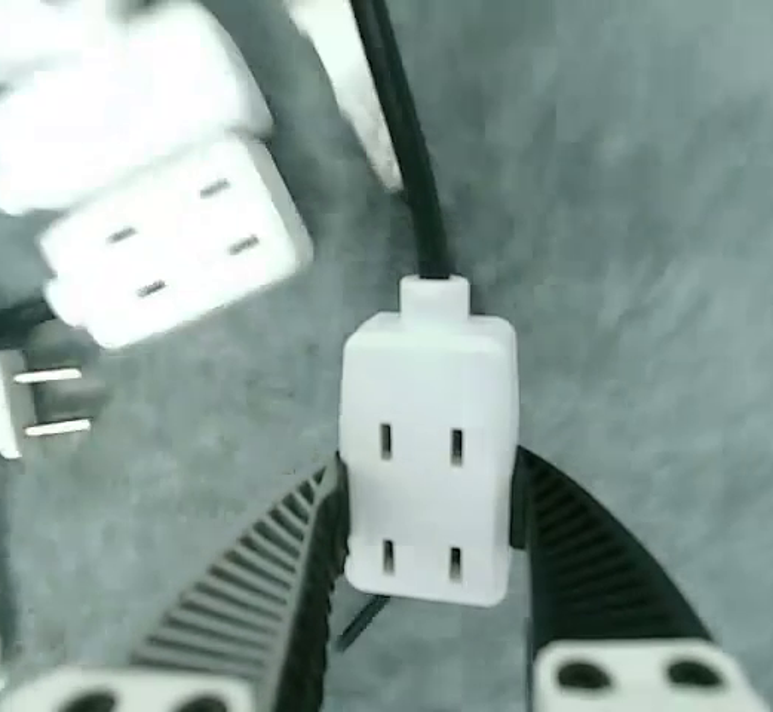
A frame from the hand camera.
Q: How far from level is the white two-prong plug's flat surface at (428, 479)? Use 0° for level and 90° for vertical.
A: 15 degrees
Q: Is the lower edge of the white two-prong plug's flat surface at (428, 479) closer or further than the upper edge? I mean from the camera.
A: Further
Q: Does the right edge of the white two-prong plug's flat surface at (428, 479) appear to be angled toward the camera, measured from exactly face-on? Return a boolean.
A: True
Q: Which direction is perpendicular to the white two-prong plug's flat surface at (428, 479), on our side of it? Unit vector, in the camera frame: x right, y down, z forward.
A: x=-0.24, y=0.20, z=-0.95
